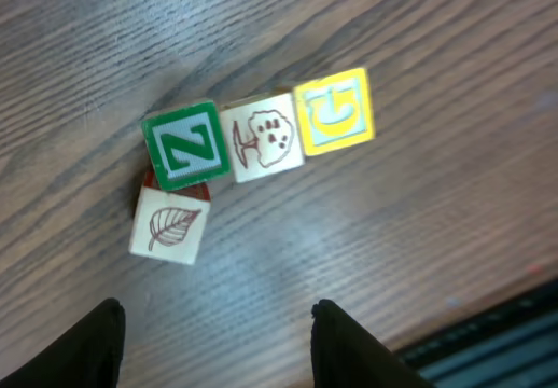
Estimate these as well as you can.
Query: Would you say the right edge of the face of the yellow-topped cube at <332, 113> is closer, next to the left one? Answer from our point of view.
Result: Nope.
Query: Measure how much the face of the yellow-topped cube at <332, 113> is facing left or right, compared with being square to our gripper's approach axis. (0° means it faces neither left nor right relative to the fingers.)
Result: Right by 6°.
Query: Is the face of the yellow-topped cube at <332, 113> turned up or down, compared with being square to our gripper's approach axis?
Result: Up.
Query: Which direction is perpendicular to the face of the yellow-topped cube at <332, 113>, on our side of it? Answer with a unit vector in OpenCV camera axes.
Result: (0.28, 0.26, -0.92)
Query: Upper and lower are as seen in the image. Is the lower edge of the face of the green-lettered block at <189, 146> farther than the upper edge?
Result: Yep.
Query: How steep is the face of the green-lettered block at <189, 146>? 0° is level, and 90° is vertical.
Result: 1°.
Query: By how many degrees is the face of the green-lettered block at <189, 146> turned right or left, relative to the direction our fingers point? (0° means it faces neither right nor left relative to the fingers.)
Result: Right by 5°.
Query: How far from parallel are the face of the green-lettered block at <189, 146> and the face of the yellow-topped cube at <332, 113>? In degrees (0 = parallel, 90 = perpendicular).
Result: 2°.
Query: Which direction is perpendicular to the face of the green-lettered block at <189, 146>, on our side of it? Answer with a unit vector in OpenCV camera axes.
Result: (0.25, 0.27, -0.93)
